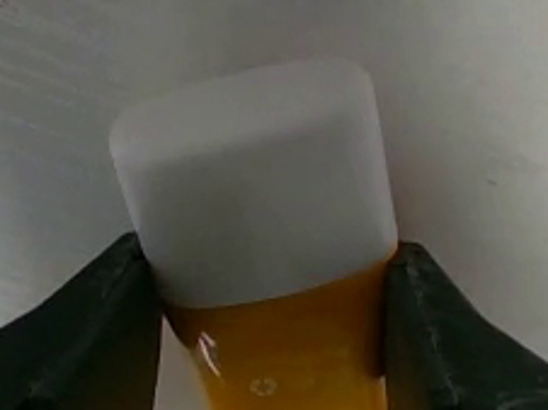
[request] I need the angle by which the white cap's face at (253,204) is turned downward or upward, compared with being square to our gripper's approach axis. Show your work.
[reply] Normal (right, down, forward): x=0.06, y=0.50, z=-0.86
Fingers: x=0.03, y=-0.81, z=0.59
Result: Upward by 24°.
